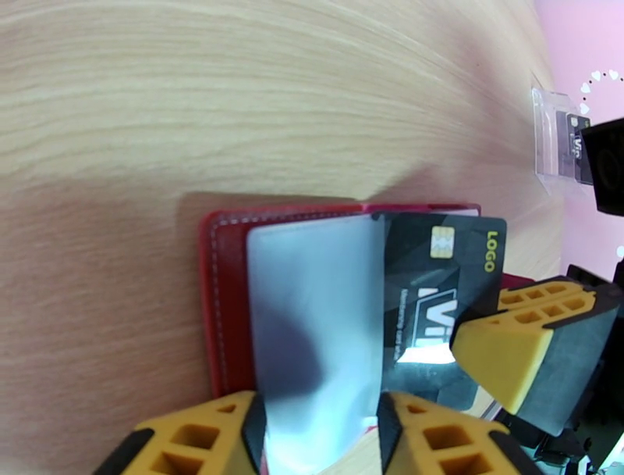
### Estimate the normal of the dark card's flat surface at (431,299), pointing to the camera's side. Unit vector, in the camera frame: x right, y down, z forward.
(-0.15, 0.14, -0.98)

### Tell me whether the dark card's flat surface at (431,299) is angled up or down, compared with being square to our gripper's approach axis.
Up.

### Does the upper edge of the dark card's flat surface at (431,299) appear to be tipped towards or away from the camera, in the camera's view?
Towards the camera.

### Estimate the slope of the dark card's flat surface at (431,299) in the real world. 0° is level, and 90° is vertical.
47°.

